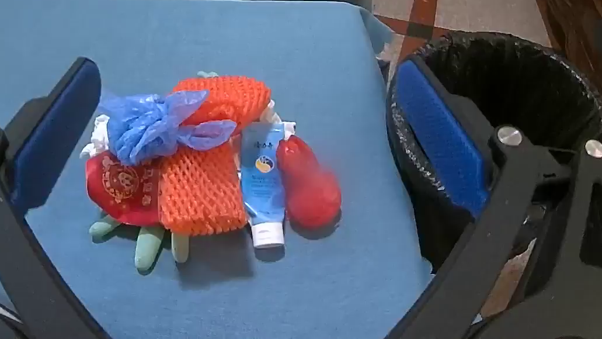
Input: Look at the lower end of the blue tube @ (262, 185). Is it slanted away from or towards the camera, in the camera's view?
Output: towards the camera
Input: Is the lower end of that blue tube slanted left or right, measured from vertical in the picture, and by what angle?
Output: 6 degrees right
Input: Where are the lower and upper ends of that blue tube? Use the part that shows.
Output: (268, 247) and (255, 122)
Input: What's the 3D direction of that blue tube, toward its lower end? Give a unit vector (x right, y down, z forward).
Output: [0.16, 0.93, -0.33]
